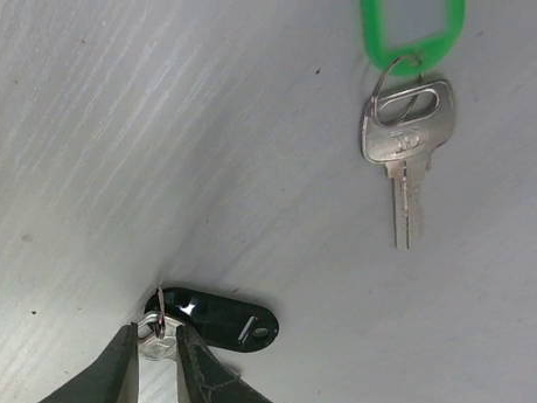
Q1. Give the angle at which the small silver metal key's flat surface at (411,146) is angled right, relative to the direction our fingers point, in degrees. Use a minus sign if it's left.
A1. 3

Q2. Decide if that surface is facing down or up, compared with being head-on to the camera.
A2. down

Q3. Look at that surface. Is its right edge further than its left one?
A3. yes

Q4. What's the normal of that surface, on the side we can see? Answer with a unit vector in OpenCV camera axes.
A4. [0.25, 0.44, -0.86]

